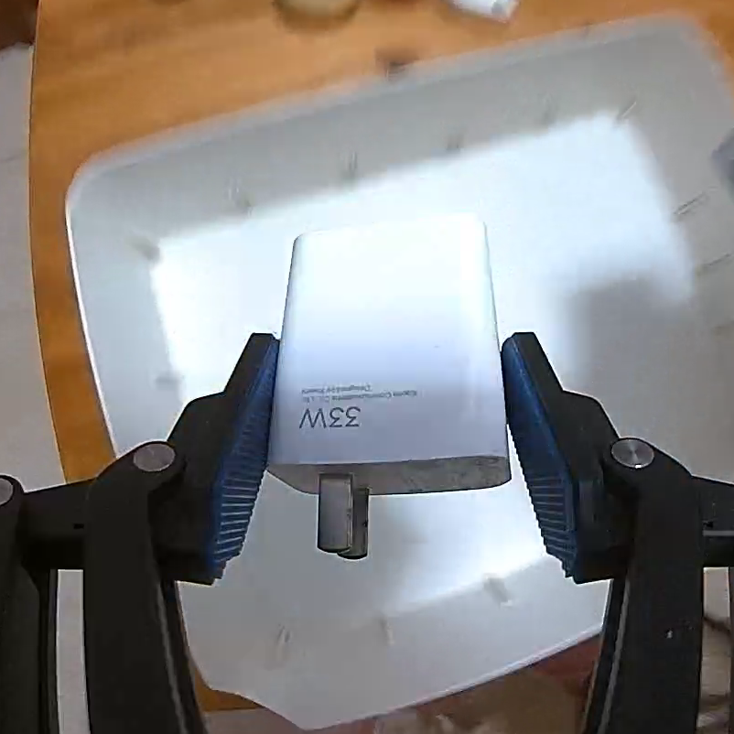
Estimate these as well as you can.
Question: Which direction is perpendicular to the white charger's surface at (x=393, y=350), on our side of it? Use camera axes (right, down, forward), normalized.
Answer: (-0.20, -0.33, -0.92)

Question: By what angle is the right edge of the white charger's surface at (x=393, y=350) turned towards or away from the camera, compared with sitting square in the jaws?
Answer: 10° towards the camera.

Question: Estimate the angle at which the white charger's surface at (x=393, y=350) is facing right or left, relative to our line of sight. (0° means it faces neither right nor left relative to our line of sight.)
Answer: 9° left.

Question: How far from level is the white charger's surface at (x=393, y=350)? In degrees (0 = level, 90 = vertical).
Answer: 21°.

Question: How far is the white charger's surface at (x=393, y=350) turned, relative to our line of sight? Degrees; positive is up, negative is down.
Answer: 21

